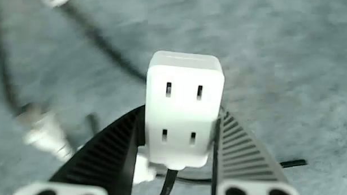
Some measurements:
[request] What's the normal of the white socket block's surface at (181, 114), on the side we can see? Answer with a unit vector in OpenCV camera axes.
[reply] [-0.02, 0.51, -0.86]
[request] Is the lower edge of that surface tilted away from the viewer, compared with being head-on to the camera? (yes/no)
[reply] yes
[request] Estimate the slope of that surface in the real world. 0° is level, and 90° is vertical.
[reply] 5 degrees
